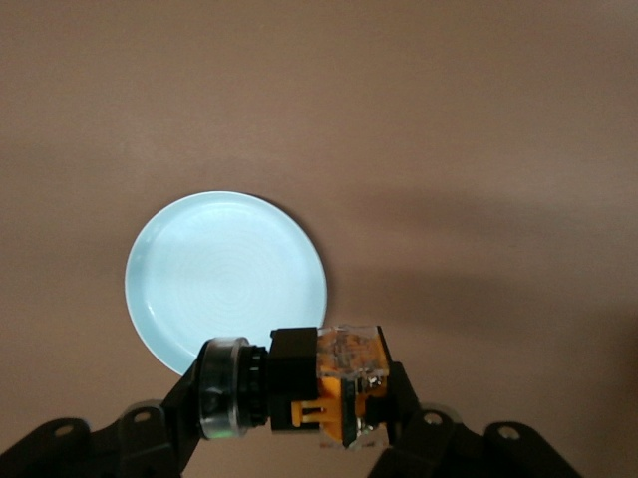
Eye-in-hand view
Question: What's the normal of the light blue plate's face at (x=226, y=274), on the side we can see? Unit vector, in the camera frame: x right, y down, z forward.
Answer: [-0.08, 0.15, -0.99]

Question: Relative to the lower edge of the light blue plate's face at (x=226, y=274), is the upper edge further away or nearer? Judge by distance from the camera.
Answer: Nearer.

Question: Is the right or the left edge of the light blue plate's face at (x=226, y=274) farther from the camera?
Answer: The left edge.

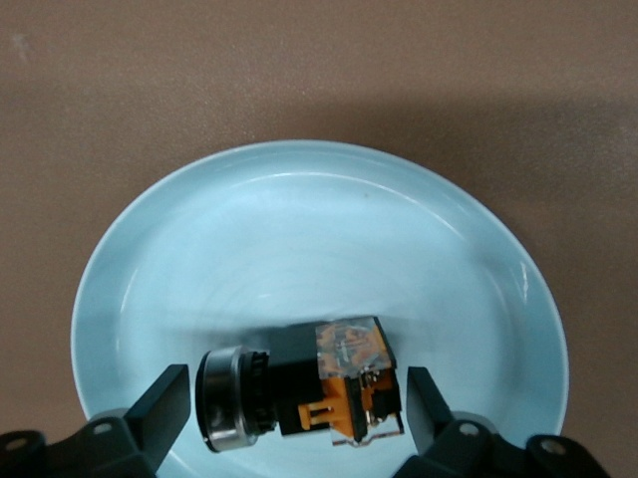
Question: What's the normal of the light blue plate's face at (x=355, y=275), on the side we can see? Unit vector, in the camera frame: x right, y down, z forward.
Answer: [-0.15, 0.31, -0.94]

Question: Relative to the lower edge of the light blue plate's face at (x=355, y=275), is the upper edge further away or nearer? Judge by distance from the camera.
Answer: Nearer.

